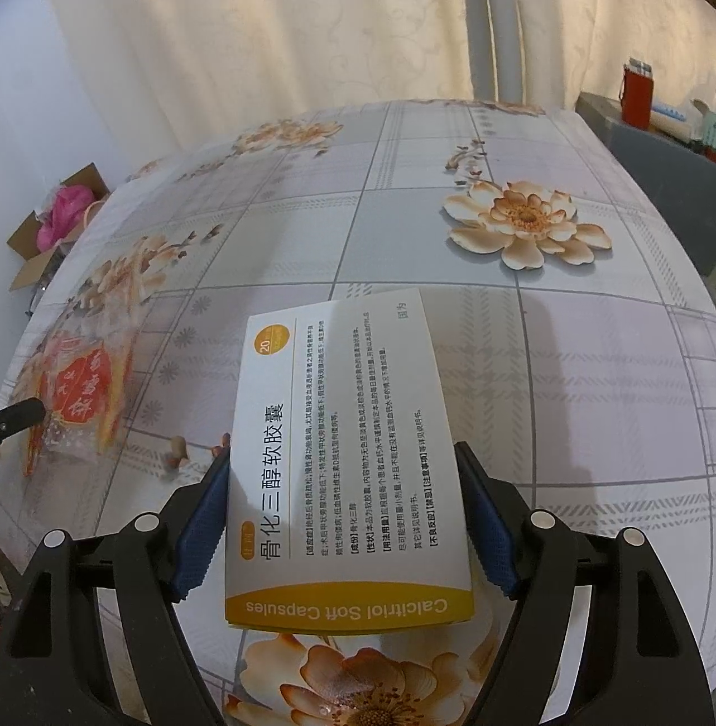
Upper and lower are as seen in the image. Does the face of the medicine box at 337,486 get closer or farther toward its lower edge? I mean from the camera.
Closer.
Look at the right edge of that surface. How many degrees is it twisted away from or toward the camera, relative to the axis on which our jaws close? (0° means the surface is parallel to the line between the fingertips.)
Toward the camera by 7 degrees.
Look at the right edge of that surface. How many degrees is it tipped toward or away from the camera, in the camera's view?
Toward the camera by 8 degrees.
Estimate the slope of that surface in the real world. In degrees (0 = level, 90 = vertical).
7 degrees.
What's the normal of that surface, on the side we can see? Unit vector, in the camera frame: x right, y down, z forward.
x=-0.08, y=-0.59, z=-0.80
